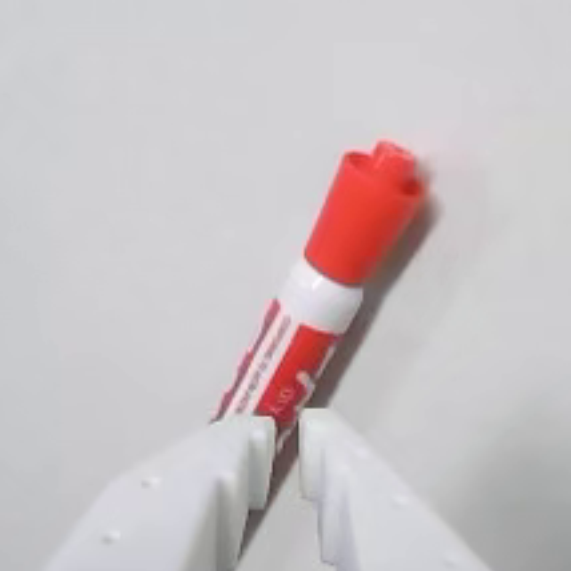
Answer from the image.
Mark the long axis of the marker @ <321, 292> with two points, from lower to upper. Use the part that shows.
<245, 434> and <400, 147>
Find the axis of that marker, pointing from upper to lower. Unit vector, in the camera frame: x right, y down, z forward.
[-0.39, 0.78, 0.49]
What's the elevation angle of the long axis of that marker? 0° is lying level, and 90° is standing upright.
5°
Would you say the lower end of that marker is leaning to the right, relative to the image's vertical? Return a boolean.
false
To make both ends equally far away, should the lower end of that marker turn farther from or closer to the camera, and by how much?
turn it closer to the camera by 30°
